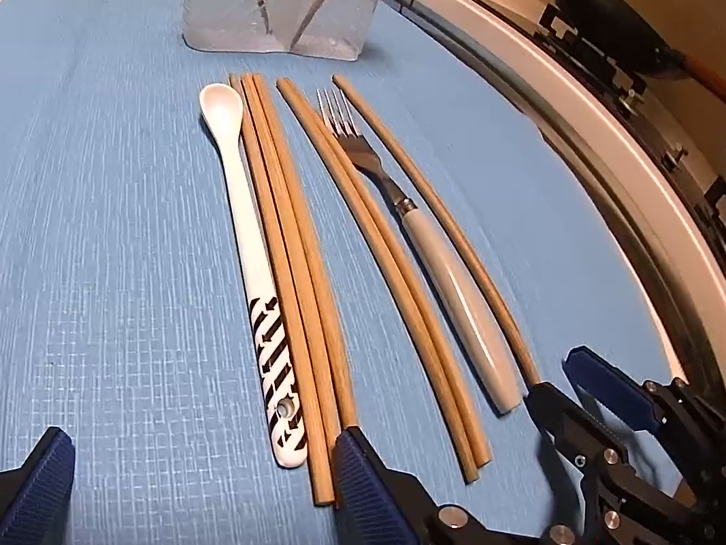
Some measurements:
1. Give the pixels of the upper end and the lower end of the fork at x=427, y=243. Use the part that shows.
x=314, y=94 and x=515, y=408
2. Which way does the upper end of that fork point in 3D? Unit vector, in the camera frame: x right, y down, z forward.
x=-0.42, y=-0.78, z=0.47
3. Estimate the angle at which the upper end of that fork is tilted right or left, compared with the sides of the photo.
left by 33°
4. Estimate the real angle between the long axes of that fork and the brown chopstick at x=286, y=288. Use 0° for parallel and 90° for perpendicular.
9°
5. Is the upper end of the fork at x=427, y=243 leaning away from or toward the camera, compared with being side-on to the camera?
away
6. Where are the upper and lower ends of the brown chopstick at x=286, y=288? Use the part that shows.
x=231, y=74 and x=325, y=505
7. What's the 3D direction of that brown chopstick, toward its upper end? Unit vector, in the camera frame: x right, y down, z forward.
x=-0.27, y=-0.82, z=0.51
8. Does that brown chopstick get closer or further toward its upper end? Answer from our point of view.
further
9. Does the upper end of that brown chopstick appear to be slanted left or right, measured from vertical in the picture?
left
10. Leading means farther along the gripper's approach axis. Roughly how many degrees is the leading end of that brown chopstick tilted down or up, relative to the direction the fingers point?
up by 46°
